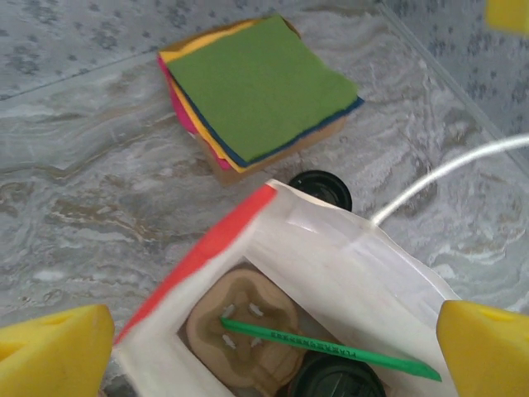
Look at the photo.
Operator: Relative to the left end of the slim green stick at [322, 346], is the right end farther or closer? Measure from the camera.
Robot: Closer
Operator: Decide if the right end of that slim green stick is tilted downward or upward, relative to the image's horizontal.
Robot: Downward
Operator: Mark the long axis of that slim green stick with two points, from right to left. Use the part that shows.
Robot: [441, 374] and [220, 322]
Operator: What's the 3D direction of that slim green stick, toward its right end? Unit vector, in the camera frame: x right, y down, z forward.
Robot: x=0.77, y=-0.07, z=-0.63
